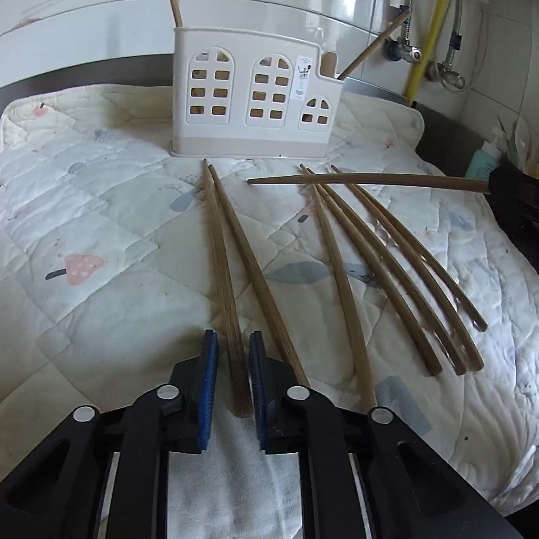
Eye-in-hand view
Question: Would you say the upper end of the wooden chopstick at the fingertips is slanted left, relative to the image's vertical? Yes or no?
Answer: yes

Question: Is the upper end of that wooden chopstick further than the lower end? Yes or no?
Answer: yes

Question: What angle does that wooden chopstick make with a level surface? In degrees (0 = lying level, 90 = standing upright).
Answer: 0 degrees

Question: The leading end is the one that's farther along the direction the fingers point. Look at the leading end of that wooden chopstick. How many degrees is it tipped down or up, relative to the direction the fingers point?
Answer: up by 30 degrees

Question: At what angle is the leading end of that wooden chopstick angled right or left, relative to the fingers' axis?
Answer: left by 9 degrees

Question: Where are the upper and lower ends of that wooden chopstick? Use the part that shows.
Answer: (x=207, y=168) and (x=246, y=416)

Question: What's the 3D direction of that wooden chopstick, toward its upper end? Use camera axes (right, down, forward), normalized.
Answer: x=-0.23, y=-0.71, z=0.67

